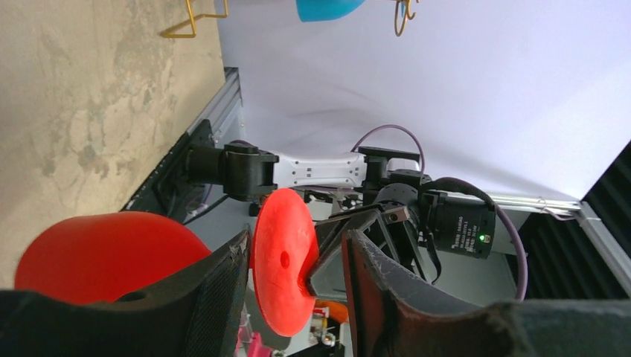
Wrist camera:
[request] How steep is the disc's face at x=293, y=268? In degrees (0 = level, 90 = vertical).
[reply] 22 deg
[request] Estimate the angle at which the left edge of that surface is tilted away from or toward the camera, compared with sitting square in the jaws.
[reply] toward the camera by 67 deg
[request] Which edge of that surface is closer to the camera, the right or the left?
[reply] the left edge
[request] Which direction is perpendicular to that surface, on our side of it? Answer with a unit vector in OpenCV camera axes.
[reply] [0.92, -0.17, -0.36]
